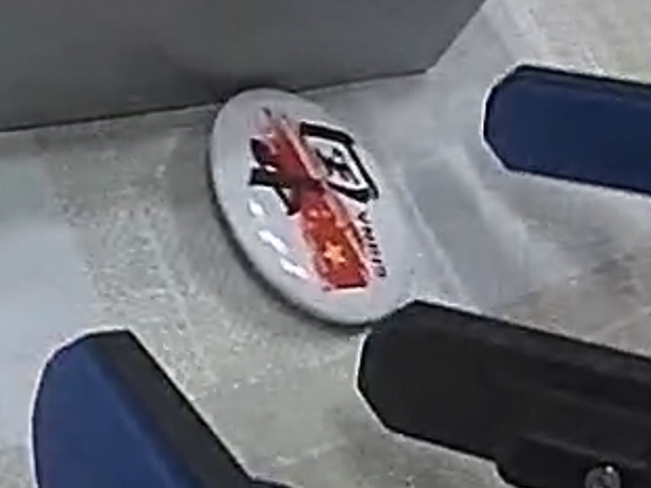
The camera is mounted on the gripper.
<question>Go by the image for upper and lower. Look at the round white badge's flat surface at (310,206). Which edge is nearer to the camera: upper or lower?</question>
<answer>lower</answer>
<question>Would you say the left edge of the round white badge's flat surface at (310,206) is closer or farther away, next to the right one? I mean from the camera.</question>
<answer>closer</answer>
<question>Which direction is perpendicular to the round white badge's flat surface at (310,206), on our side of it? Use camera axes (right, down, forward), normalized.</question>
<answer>[0.63, -0.52, -0.58]</answer>
